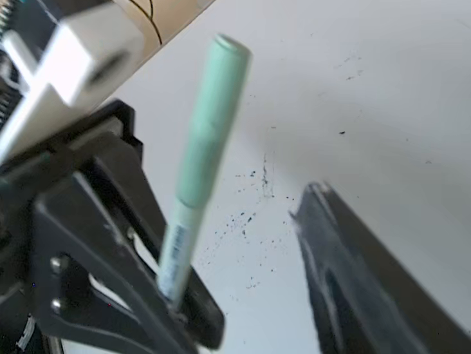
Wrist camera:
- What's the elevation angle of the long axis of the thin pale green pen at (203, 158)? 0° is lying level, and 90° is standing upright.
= 51 deg
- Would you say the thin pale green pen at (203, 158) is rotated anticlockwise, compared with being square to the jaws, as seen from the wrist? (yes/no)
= no
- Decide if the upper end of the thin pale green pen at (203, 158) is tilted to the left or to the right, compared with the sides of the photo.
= right
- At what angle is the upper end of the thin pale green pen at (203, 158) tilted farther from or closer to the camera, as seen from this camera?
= 45 deg closer
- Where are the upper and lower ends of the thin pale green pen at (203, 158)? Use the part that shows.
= (235, 39) and (164, 300)
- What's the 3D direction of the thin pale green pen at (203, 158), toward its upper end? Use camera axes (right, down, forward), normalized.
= (0.28, -0.68, -0.68)
